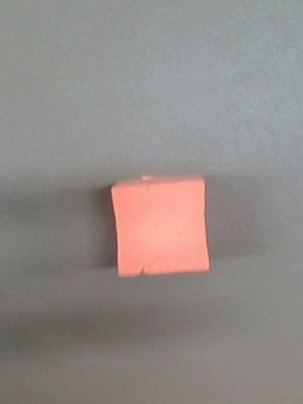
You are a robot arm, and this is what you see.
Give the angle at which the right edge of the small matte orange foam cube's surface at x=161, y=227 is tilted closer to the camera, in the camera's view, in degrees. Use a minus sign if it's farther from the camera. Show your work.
Normal (right, down, forward): [0.01, 0.06, -1.00]
Result: -2
